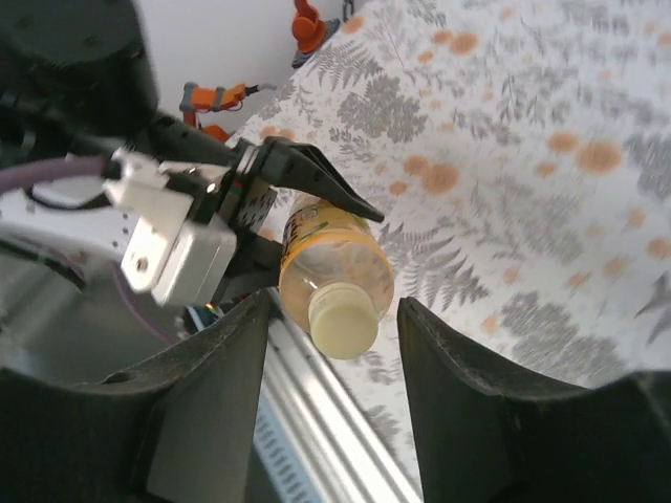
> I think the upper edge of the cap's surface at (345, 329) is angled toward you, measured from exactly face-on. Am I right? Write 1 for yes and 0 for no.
1
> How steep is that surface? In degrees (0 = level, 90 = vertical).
47 degrees
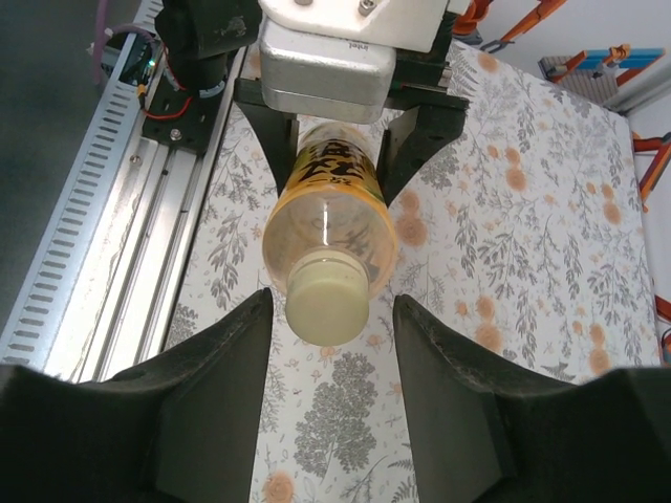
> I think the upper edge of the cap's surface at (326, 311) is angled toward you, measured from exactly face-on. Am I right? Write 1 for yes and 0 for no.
1
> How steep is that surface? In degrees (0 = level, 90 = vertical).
45 degrees
